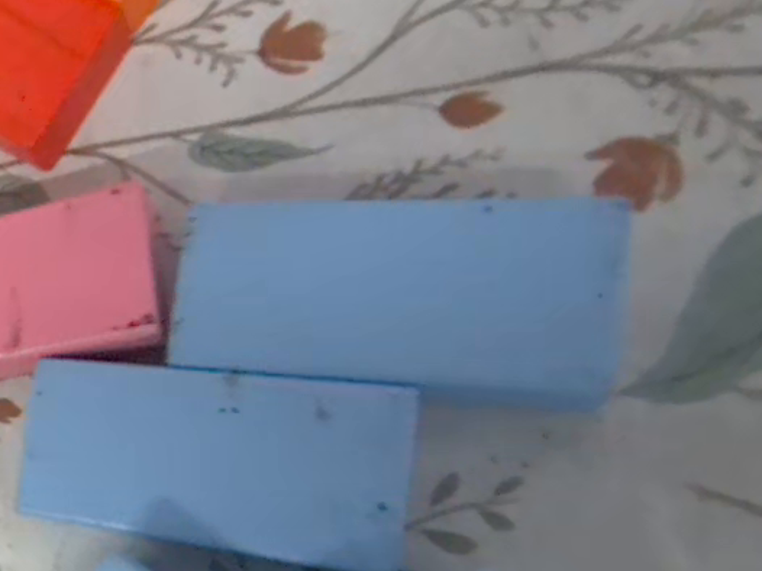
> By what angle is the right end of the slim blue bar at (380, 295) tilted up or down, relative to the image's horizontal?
3° down.
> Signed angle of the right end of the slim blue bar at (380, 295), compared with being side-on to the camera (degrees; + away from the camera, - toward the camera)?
-3
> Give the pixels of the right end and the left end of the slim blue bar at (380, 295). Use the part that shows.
(632, 309) and (176, 284)
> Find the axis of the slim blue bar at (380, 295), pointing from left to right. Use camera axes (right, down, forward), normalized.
[0.99, 0.10, -0.06]
